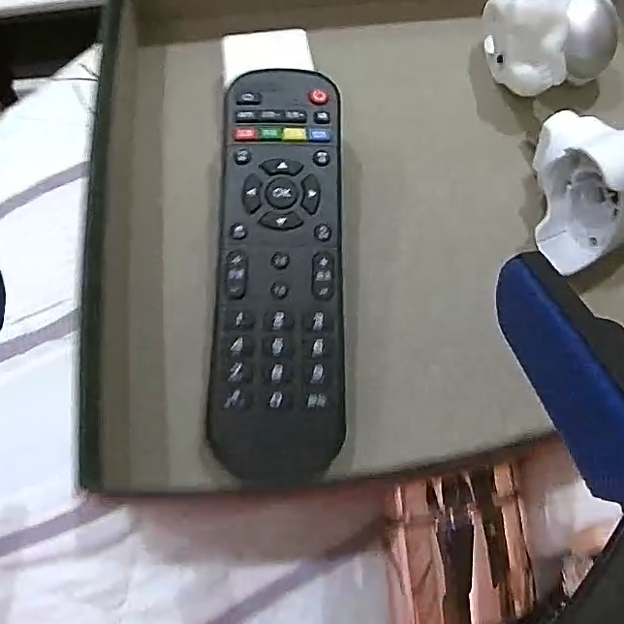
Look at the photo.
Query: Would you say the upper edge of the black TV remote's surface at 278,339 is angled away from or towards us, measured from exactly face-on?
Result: Away from us.
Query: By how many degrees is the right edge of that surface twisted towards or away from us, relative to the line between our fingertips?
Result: 5 degrees towards us.
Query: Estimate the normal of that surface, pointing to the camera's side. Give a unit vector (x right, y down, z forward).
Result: x=0.03, y=-0.20, z=-0.98
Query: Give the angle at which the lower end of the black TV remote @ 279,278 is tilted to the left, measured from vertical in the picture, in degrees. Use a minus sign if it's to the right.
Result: 2
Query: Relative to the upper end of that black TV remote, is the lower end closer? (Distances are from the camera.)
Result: Yes.
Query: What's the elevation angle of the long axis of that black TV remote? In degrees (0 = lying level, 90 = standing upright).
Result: 8 degrees.
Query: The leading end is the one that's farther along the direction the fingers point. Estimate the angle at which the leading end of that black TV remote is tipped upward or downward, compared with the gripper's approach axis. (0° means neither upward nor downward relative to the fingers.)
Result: 42 degrees upward.
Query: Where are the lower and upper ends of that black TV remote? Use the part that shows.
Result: 270,484 and 284,69
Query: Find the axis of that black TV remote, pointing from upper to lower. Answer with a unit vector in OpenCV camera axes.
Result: x=-0.01, y=0.98, z=-0.19
